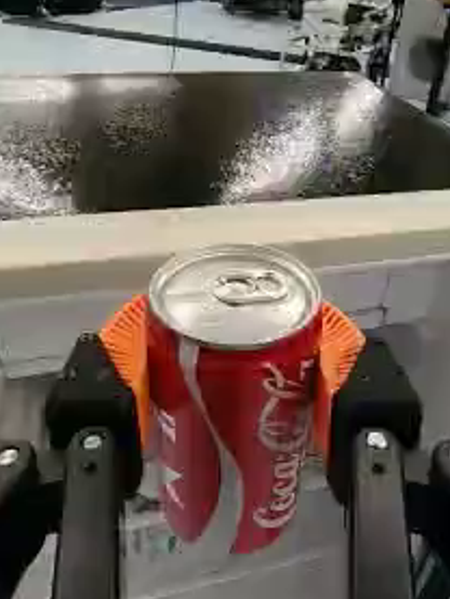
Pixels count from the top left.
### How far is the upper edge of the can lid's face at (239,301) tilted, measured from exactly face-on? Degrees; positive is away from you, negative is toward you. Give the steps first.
Normal (right, down, forward): [0.03, -0.73, -0.69]
Result: 46

